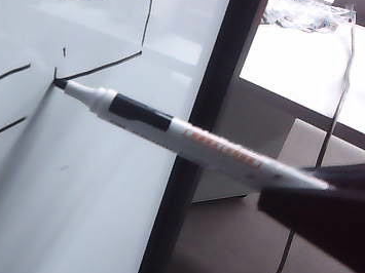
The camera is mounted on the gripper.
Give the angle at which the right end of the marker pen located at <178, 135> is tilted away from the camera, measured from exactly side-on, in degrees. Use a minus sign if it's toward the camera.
-1

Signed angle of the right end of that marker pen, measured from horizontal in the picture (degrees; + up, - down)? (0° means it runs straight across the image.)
-24

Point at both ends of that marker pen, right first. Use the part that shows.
<324, 199> and <54, 81>

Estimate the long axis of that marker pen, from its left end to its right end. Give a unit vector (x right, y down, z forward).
x=0.91, y=0.42, z=-0.01

